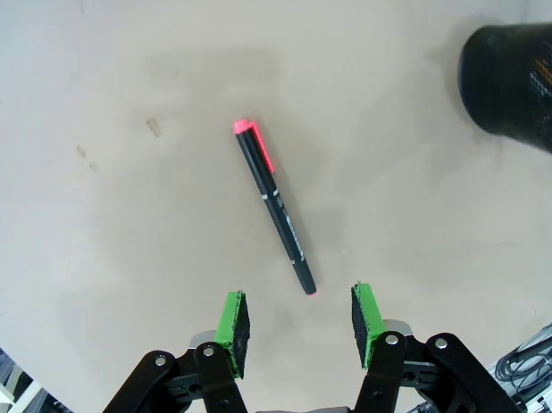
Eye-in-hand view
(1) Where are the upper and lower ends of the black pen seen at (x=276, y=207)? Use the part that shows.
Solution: (x=241, y=119) and (x=311, y=294)
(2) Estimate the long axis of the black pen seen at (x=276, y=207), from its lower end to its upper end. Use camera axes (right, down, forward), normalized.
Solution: [-0.35, -0.86, -0.36]
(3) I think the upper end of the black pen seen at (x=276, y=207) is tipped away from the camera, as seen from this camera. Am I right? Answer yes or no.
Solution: No
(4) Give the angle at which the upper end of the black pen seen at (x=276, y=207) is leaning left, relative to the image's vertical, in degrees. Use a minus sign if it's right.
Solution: 22
